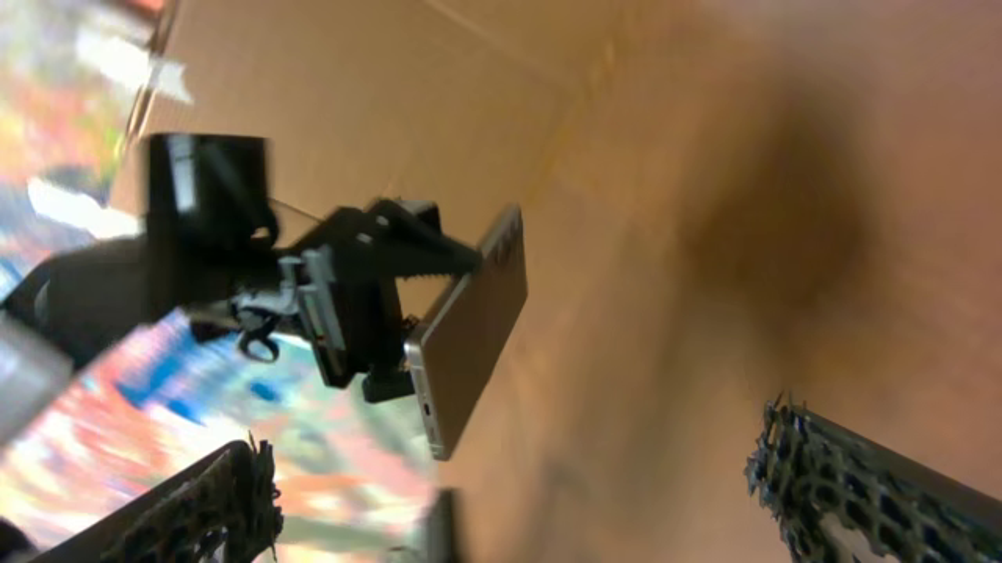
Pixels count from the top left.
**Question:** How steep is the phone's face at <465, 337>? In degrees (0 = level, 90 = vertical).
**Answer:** 43°

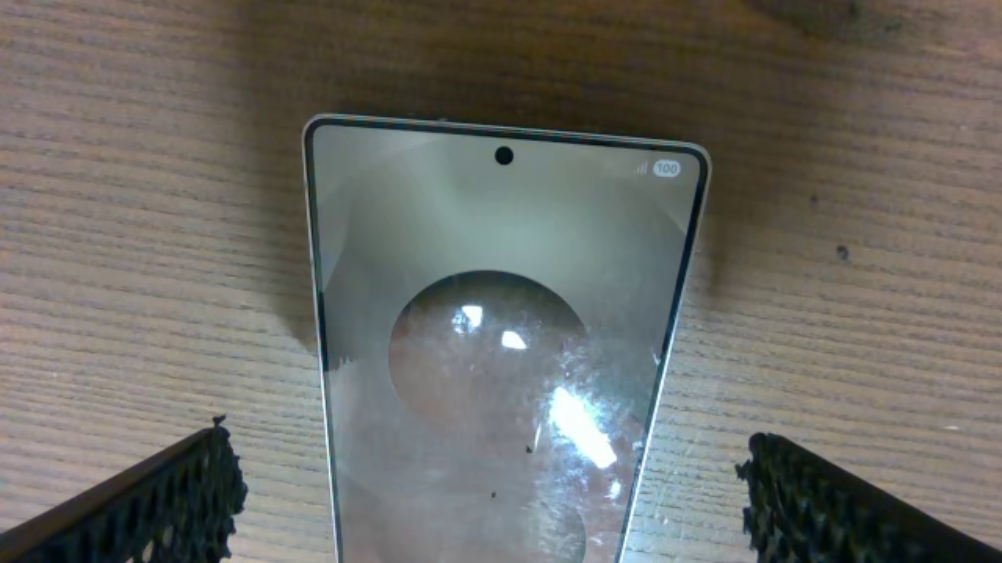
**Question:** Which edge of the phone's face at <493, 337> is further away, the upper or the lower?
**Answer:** lower

